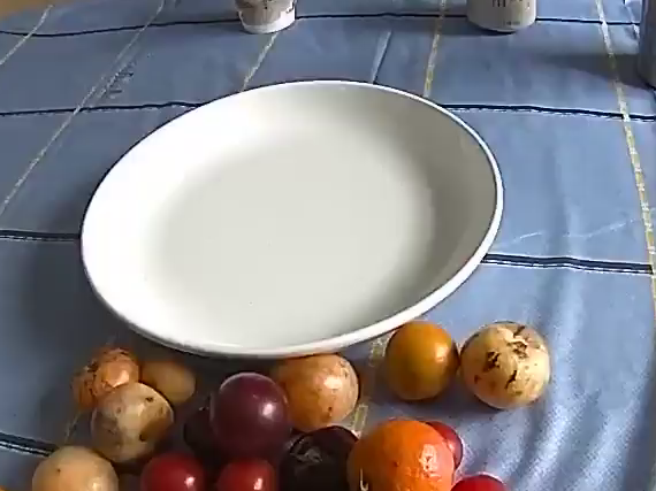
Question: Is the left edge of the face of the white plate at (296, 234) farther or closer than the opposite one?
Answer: Farther.

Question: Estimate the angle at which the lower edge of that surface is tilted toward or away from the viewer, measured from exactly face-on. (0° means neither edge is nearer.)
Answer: 48° toward.

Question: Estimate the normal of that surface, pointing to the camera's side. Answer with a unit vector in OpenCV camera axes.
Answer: (-0.10, -0.73, -0.68)

